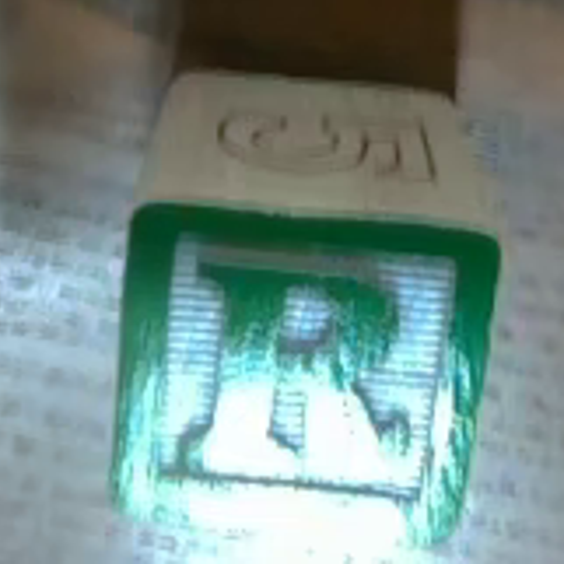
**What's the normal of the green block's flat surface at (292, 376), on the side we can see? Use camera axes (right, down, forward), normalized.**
x=-0.01, y=0.49, z=-0.87

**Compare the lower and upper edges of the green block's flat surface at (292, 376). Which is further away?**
lower

